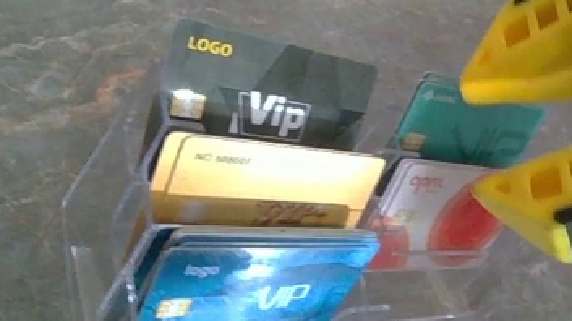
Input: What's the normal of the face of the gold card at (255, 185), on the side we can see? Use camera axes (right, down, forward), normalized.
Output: [0.45, 0.48, -0.76]
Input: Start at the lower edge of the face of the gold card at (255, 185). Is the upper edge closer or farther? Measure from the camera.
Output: Closer
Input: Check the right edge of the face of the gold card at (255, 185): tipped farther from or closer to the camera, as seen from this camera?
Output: Farther
